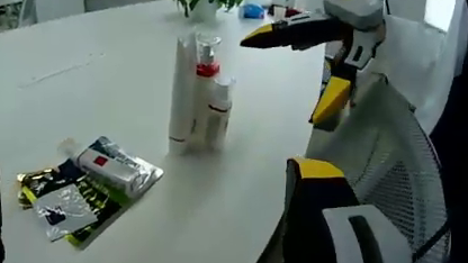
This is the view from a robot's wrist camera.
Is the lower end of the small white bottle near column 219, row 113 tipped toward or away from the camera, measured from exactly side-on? away
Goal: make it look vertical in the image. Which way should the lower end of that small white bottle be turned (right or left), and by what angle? turn it right by 10°
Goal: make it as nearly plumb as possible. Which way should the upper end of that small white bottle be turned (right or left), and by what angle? turn it right by 1°
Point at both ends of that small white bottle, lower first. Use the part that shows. column 212, row 150 and column 224, row 77
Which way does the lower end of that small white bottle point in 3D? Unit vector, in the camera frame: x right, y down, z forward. (-0.17, 0.77, 0.61)
